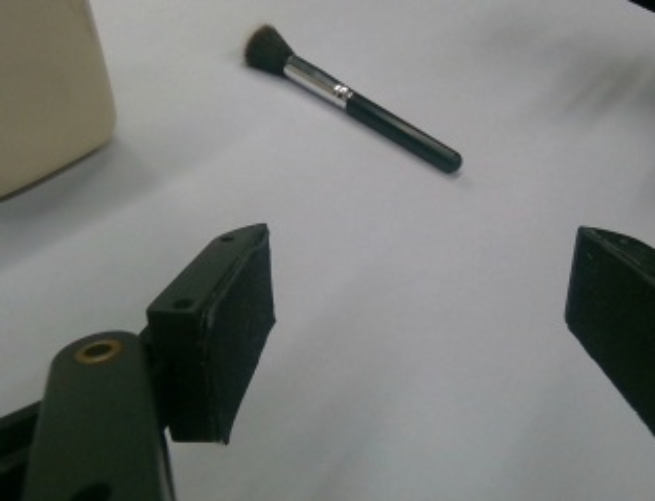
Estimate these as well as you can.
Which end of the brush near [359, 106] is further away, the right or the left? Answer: left
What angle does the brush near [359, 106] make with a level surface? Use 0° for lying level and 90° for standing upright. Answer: 0°
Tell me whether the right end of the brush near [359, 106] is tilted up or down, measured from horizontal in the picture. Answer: down
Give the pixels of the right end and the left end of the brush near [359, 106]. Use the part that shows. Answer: [459, 166] and [249, 40]
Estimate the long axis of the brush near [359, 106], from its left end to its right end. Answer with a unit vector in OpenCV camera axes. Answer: [0.79, 0.55, -0.28]
